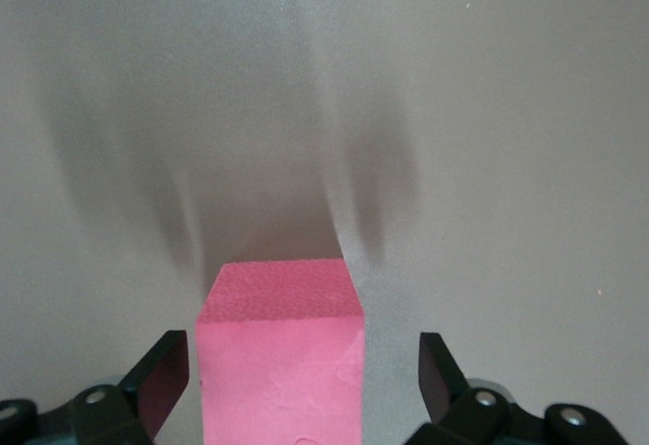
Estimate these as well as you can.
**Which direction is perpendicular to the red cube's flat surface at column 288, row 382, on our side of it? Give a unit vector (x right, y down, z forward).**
x=0.08, y=0.22, z=-0.97

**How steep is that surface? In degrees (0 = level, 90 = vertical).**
2°

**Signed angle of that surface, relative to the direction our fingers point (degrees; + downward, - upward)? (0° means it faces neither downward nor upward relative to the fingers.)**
6

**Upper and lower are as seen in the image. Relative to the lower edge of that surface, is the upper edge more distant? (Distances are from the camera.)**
Nope

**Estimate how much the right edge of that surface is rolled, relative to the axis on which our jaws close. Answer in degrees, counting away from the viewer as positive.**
5

